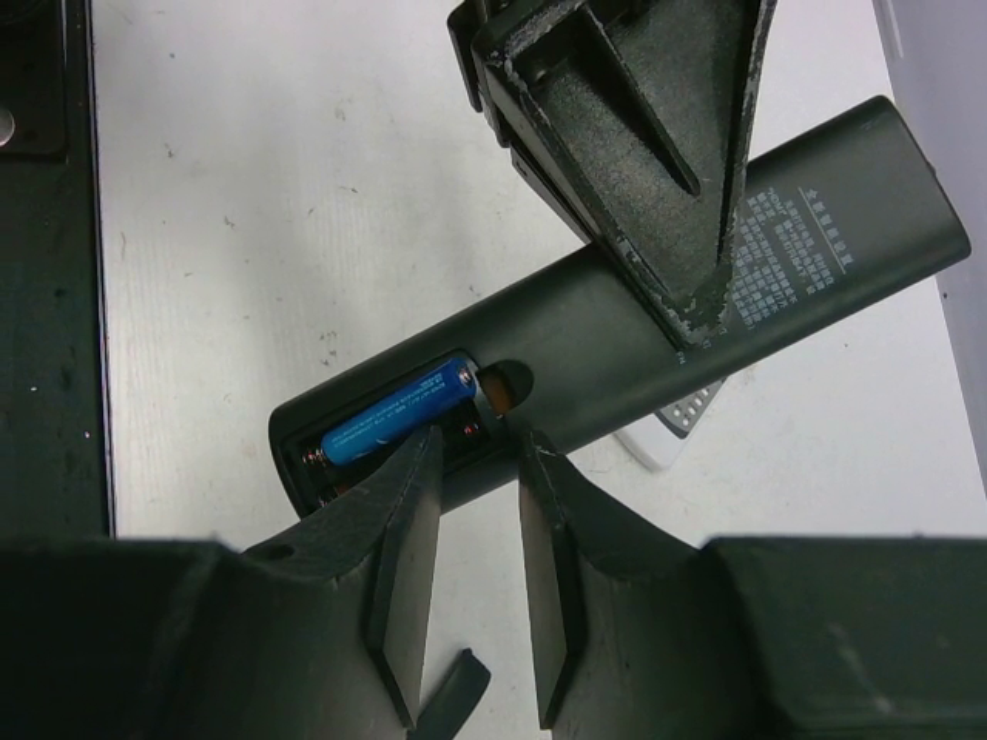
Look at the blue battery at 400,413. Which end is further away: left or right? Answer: The left end
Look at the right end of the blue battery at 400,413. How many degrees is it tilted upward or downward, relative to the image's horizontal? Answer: 30° upward
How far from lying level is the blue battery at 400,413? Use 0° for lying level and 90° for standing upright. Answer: 30°
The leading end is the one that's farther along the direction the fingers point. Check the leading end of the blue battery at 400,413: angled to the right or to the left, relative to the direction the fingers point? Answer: To the right
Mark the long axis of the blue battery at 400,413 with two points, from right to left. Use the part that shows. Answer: 471,372 and 325,455
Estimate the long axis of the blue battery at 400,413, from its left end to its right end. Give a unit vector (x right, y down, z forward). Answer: (0.86, -0.49, -0.12)
